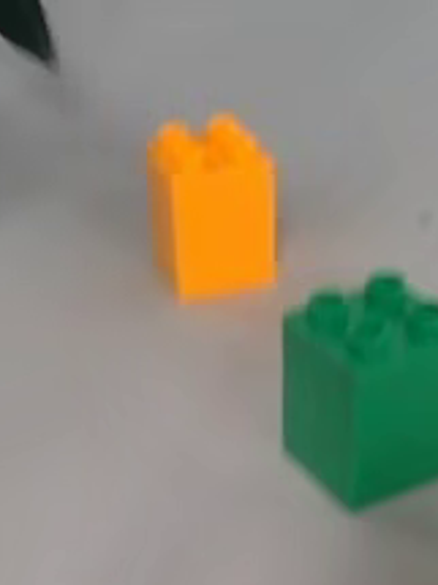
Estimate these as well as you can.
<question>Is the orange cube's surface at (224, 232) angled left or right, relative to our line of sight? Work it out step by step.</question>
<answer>Normal (right, down, forward): (0.36, 0.39, -0.85)
Result: Right</answer>
